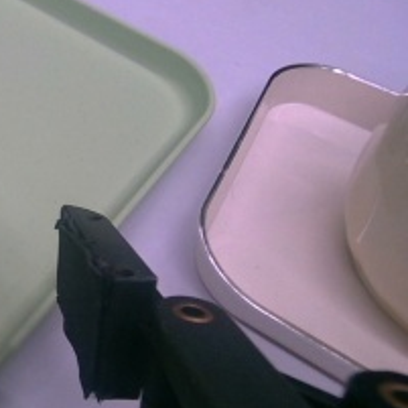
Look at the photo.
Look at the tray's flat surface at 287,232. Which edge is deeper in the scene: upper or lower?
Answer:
the upper edge
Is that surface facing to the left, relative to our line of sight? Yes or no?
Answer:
no
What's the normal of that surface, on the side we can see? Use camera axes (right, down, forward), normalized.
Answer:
[0.45, -0.57, -0.69]
